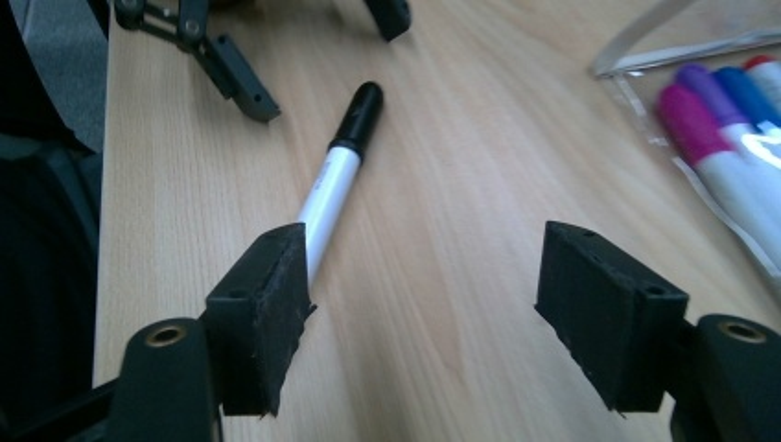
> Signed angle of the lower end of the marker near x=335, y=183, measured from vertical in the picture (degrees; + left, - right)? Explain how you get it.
Ends: lower x=298, y=282; upper x=372, y=82
Result: 21
